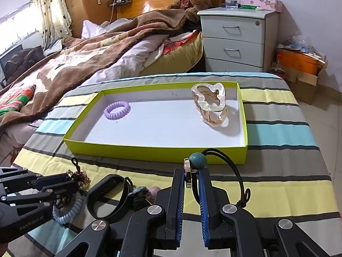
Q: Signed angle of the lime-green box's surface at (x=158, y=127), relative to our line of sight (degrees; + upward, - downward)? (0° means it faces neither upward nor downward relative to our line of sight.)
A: 48
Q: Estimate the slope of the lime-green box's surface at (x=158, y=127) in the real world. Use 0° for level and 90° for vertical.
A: 1°
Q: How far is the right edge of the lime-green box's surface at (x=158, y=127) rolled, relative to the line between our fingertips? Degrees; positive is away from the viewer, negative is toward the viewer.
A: -6
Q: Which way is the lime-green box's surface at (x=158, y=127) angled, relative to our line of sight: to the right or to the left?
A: to the left
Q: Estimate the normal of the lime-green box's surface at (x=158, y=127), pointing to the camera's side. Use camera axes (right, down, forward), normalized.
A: [-0.18, -0.73, -0.66]
